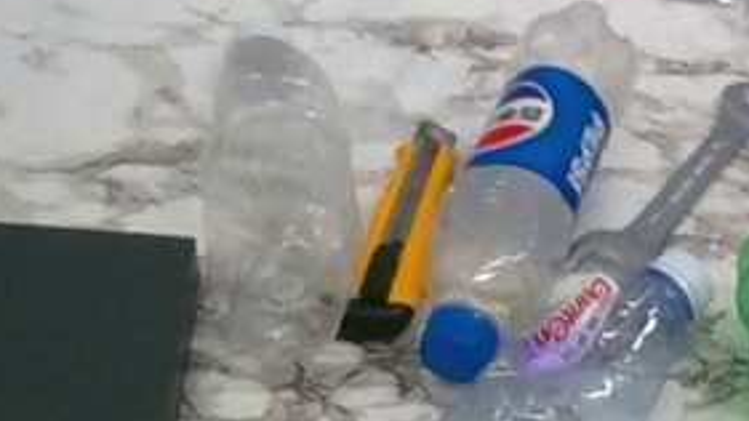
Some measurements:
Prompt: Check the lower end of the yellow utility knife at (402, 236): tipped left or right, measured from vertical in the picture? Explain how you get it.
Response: Ends: lower (369, 347); upper (435, 123)
Result: left

